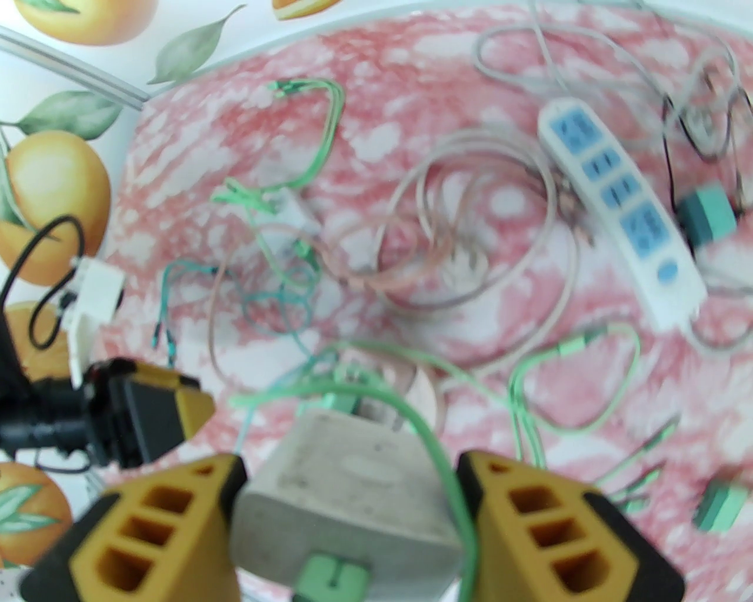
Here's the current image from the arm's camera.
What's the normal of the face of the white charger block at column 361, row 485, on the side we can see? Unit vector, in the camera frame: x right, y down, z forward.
x=0.28, y=-0.94, z=-0.19
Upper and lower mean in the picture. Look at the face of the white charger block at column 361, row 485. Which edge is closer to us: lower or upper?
The lower edge
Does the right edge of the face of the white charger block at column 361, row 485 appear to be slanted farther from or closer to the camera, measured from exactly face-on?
Farther from the camera
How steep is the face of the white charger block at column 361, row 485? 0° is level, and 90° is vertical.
82°
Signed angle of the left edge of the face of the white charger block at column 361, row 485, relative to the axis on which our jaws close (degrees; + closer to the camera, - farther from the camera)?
16
